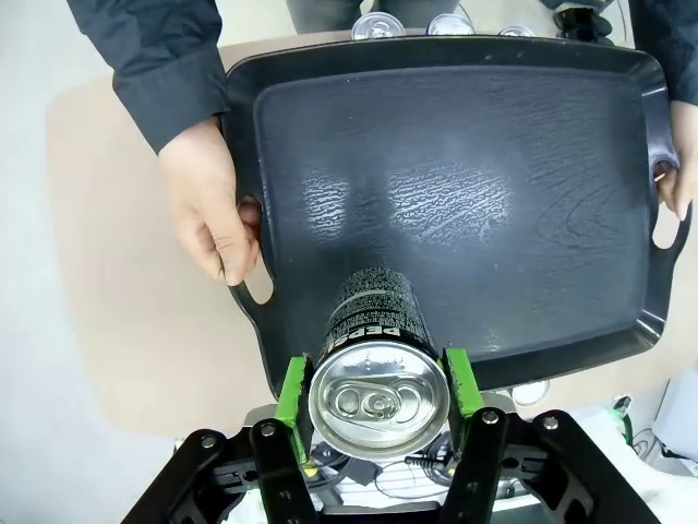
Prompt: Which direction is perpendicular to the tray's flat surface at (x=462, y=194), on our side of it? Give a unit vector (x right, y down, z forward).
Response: (-0.03, 0.24, -0.97)

